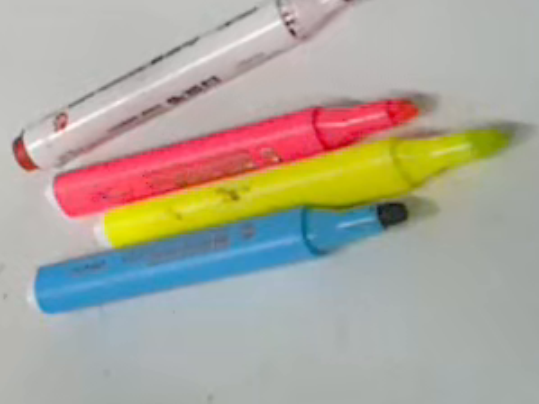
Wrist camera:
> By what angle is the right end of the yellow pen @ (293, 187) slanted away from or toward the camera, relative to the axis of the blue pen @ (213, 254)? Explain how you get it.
Ends: right (509, 140); left (100, 229)
Axis, left to right (right, down, forward): [0.90, -0.22, -0.39]
Other ends: right (410, 212); left (33, 293)
Other axis, left to right: [0.88, -0.23, -0.41]
Result: away from the camera by 2°
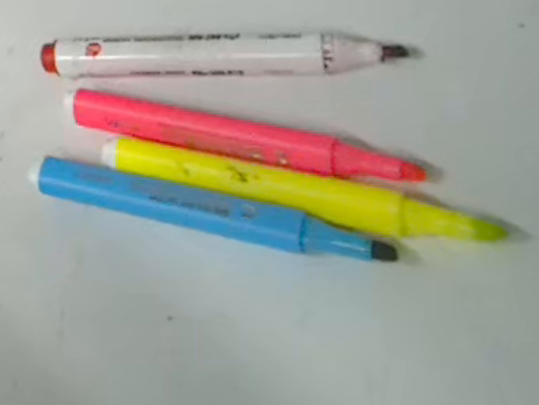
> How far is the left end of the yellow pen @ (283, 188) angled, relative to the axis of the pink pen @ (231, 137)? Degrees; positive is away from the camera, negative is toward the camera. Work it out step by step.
Ends: left (101, 148); right (506, 238)
Axis, right to left (right, down, forward): [-0.97, -0.16, 0.18]
Other ends: left (68, 105); right (425, 175)
Other axis, right to left: [-0.97, -0.17, 0.20]
Result: -1
